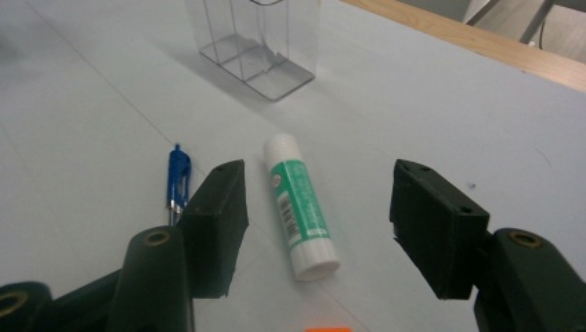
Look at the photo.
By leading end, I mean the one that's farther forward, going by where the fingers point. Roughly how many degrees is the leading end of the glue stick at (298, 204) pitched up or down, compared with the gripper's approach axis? Up by 34 degrees
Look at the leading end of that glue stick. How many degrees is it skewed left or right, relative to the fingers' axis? Left by 17 degrees
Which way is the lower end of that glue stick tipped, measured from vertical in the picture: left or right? Right
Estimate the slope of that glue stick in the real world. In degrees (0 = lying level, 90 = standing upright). 1 degree
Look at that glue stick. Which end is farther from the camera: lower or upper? Upper
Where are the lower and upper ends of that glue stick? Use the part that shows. (320, 278) and (277, 135)
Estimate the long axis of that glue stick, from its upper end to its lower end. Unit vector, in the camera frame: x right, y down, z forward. (0.24, 0.77, -0.59)
